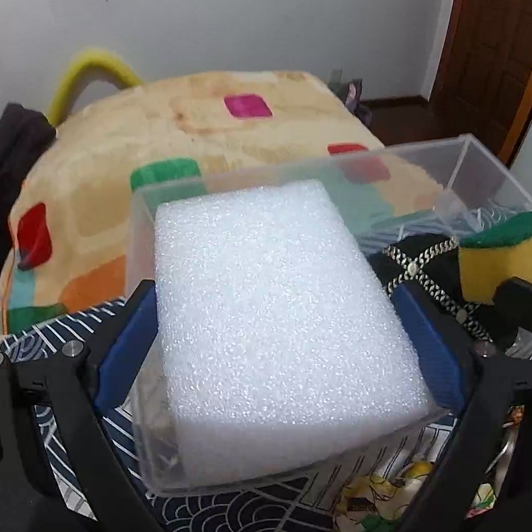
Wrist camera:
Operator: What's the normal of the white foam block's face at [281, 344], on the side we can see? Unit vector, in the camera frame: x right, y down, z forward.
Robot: [-0.03, -0.57, -0.82]
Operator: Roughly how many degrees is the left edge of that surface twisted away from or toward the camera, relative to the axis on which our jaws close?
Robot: 1° away from the camera
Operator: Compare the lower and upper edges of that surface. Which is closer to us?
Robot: the lower edge
